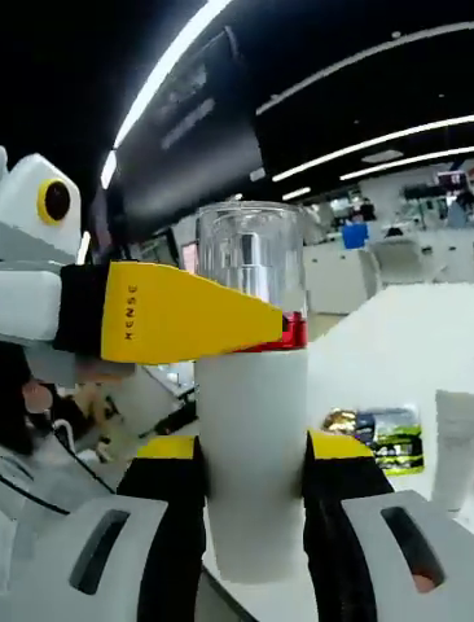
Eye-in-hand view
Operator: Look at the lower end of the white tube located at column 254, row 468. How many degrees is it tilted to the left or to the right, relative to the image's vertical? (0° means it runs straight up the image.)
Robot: right by 1 degree
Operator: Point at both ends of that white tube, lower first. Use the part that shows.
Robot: column 257, row 582 and column 252, row 351
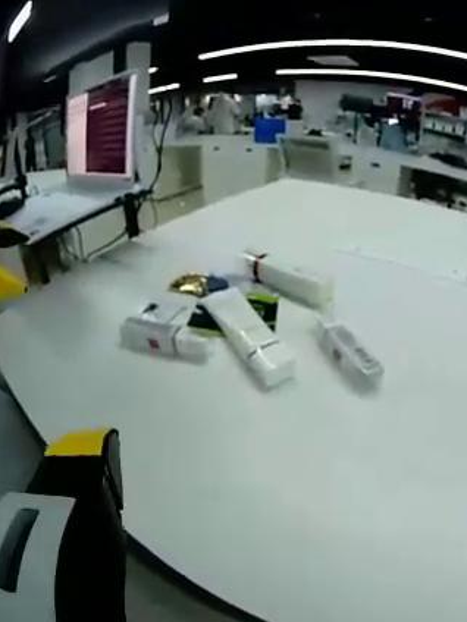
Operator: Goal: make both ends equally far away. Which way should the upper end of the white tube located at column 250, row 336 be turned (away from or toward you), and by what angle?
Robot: turn it toward me by 51 degrees
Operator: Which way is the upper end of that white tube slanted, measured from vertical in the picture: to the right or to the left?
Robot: left
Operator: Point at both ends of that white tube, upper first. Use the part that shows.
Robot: column 215, row 290 and column 285, row 381
